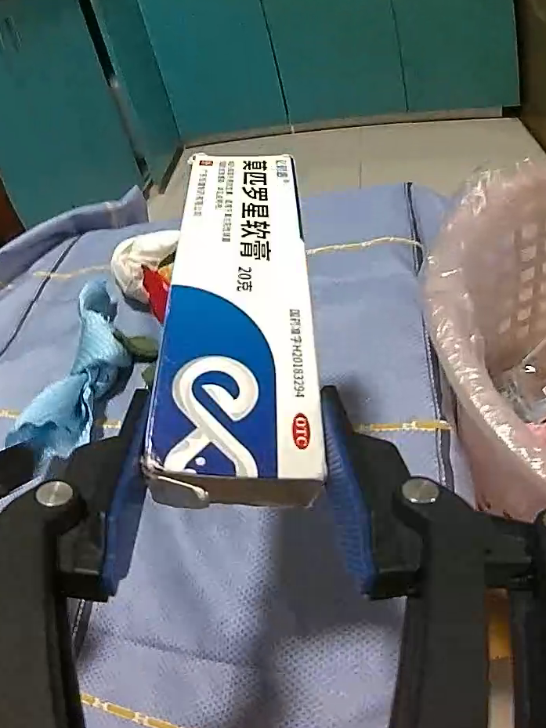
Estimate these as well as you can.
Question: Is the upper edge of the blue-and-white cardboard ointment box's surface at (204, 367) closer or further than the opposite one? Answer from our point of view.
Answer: further

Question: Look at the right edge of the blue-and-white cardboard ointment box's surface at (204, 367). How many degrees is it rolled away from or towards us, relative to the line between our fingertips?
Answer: away by 5°

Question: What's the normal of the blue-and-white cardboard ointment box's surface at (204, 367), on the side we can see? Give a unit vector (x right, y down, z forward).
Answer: x=0.14, y=-0.55, z=-0.82

